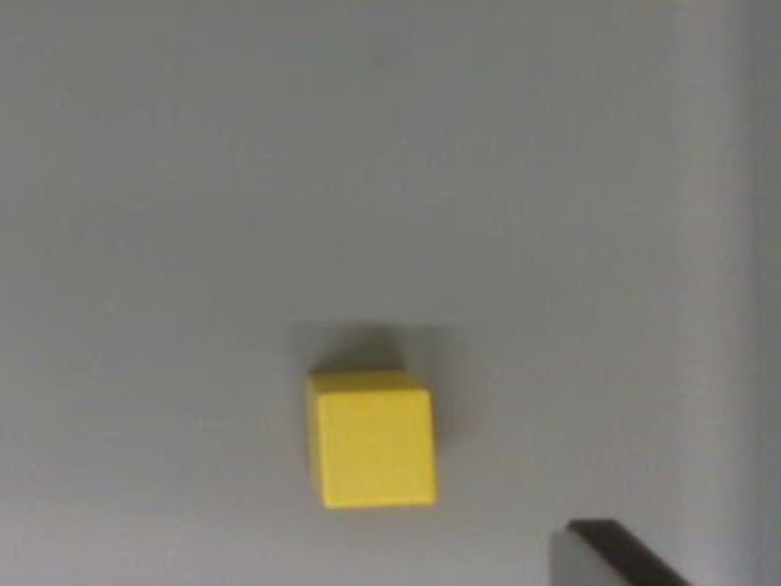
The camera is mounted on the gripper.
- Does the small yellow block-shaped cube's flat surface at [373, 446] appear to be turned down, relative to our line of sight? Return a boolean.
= true
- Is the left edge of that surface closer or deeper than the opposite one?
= closer
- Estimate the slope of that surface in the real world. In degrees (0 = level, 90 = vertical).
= 2 degrees
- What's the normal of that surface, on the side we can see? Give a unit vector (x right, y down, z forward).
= (0.21, 0.14, -0.97)
